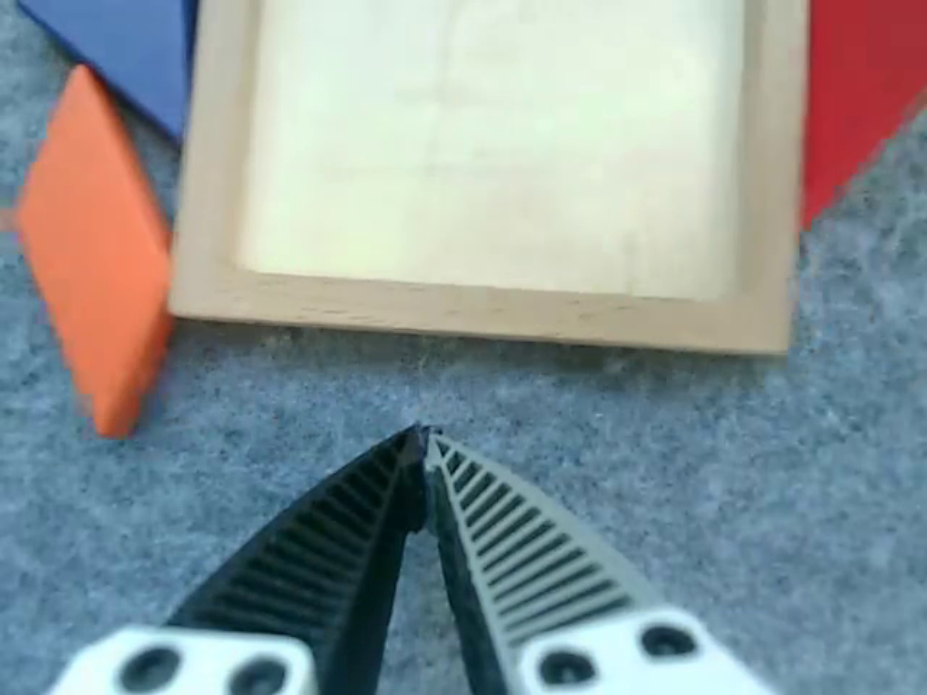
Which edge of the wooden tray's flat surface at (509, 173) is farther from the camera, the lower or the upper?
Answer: the upper edge
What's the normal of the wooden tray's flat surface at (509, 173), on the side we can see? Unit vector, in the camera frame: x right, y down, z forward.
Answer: (-0.02, -0.09, -1.00)
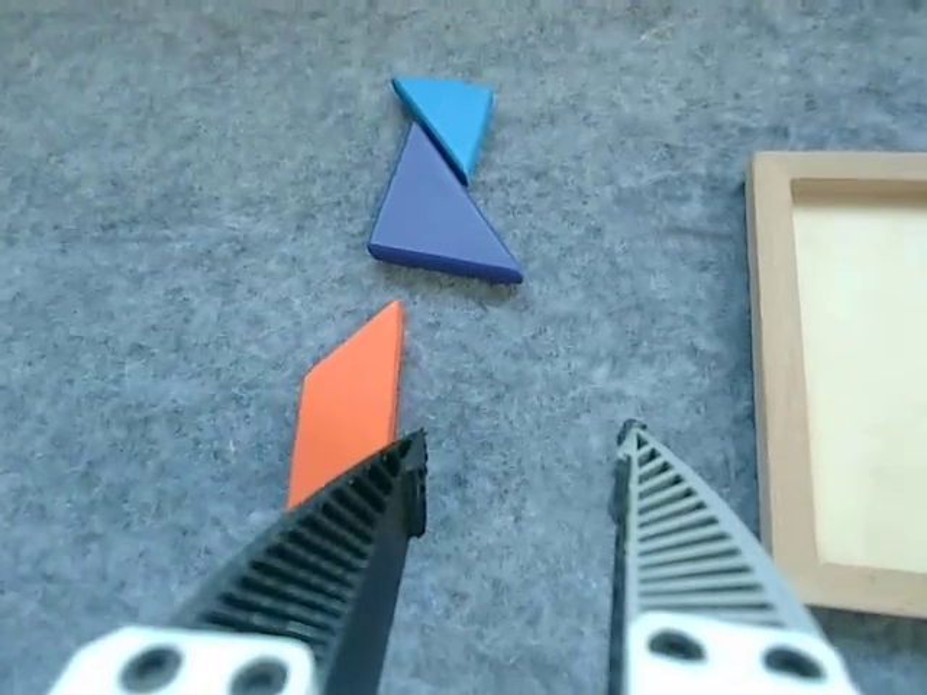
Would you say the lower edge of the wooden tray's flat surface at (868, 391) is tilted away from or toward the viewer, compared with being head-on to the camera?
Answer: toward the viewer
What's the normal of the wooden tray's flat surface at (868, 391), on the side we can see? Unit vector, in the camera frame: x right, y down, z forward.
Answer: (-0.15, -0.38, -0.91)
